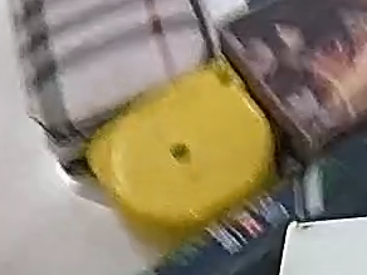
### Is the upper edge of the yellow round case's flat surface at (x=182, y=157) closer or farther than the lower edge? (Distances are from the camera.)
Farther

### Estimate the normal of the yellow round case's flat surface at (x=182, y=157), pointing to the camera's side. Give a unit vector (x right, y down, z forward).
[-0.21, -0.58, -0.79]

